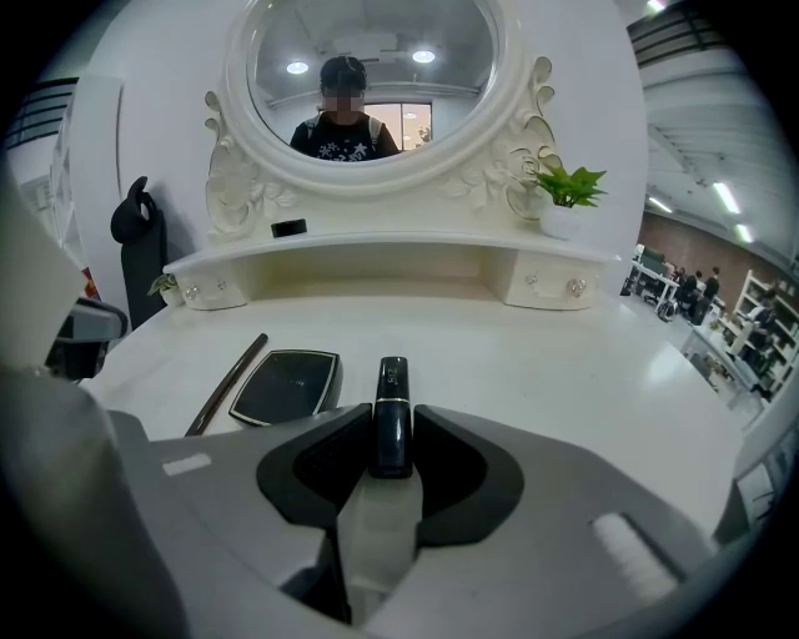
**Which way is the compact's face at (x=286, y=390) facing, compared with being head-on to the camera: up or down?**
up

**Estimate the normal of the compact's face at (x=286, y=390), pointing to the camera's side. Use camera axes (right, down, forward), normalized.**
x=-0.02, y=-0.83, z=-0.56

